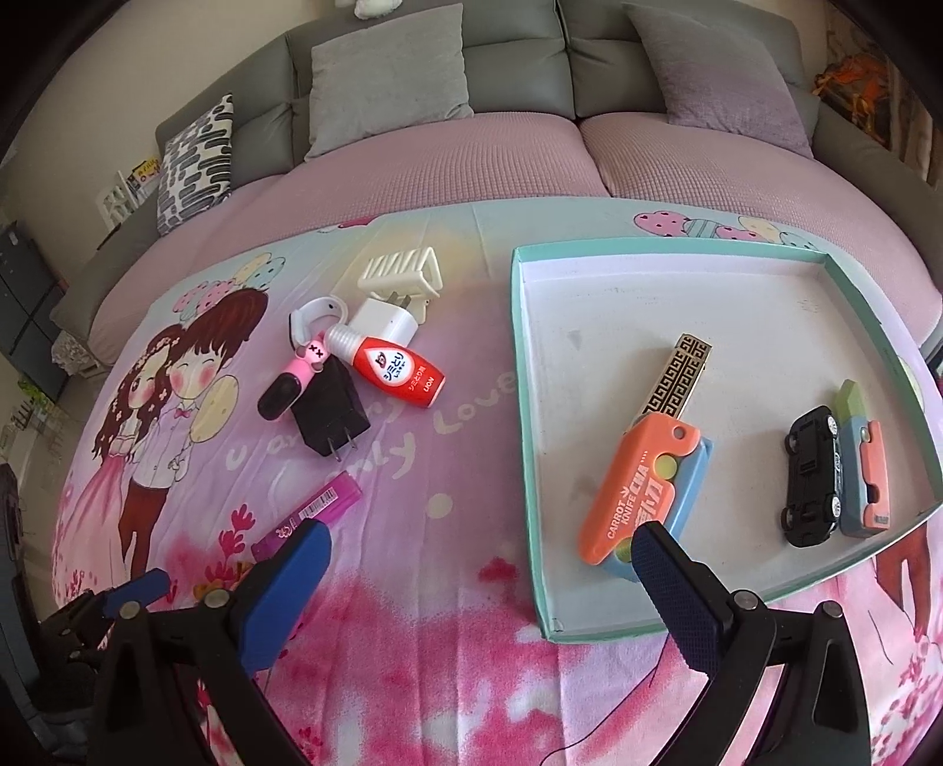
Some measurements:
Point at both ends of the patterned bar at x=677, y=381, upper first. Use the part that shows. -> x=699, y=338 and x=653, y=423
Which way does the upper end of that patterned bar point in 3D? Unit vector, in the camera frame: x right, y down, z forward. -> [0.65, -0.70, 0.31]
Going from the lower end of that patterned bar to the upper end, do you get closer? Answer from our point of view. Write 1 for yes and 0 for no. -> 0
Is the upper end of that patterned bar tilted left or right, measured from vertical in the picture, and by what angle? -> 29° right
